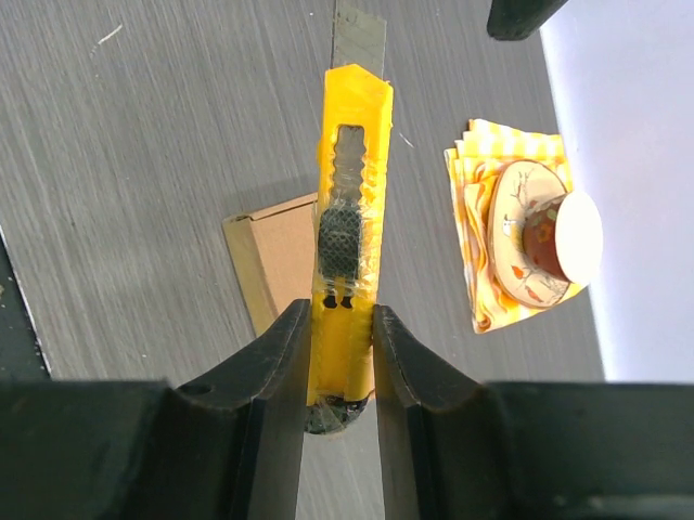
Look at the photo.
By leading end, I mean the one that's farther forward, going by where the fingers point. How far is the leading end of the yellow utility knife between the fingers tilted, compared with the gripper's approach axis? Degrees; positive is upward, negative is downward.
48
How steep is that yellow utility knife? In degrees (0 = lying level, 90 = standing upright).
11 degrees
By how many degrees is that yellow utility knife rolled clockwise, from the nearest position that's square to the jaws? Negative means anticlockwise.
4
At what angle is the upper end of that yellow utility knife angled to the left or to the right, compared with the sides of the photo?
3 degrees right
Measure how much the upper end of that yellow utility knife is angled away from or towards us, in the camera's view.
5 degrees towards
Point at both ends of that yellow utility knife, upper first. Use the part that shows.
(363, 1) and (338, 434)
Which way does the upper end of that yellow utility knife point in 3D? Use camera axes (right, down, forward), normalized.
[0.06, -0.99, -0.15]
